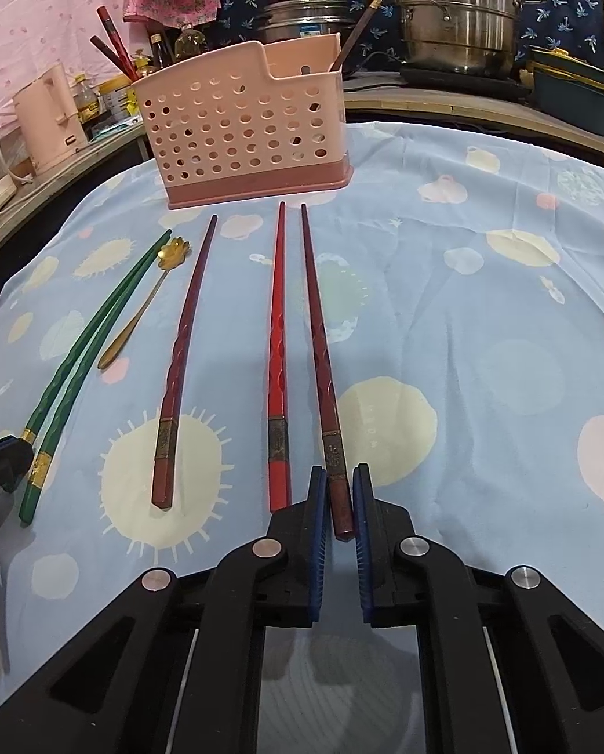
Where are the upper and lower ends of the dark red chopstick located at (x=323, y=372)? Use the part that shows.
(x=303, y=204) and (x=346, y=541)
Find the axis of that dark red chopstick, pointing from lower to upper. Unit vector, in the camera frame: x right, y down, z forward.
(-0.06, -0.77, 0.63)
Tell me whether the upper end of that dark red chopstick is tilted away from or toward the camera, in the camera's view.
away
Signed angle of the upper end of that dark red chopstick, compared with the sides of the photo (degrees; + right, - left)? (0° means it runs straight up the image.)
-7
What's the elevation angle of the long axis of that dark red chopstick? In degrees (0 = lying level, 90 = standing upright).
1°
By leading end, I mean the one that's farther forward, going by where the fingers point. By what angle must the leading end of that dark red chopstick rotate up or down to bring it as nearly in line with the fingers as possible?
turn it 39° down
